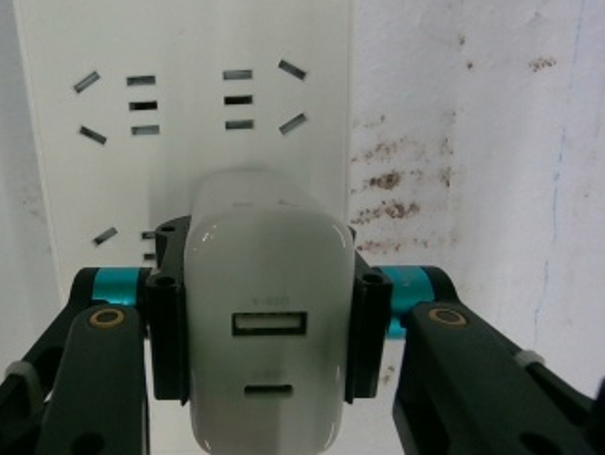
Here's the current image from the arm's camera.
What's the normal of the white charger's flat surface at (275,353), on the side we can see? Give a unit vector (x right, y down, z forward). x=0.22, y=0.29, z=-0.93
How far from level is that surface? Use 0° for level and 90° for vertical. 2°
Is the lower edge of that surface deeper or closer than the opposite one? deeper
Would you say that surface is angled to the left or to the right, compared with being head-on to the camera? to the right
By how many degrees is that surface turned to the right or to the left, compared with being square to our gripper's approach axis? 0°
